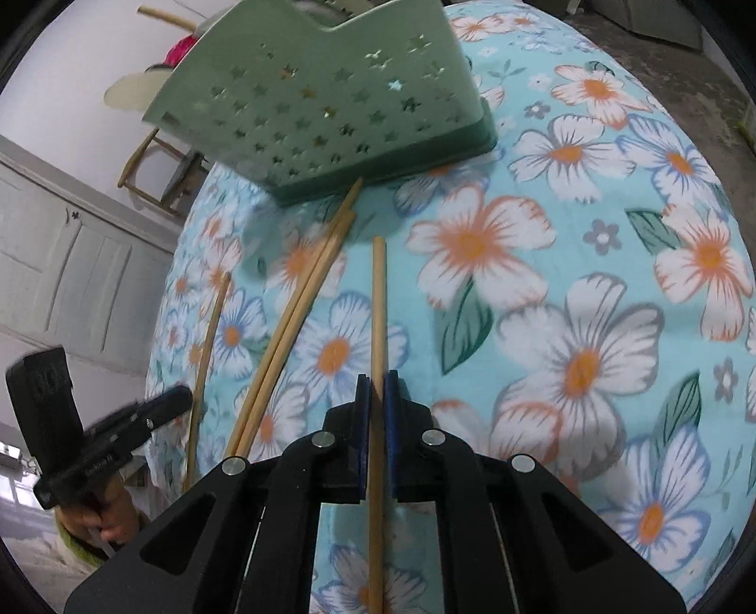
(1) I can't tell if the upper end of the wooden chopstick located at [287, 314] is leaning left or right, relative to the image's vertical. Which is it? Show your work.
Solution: Ends: upper [360, 177]; lower [228, 457]
Result: right
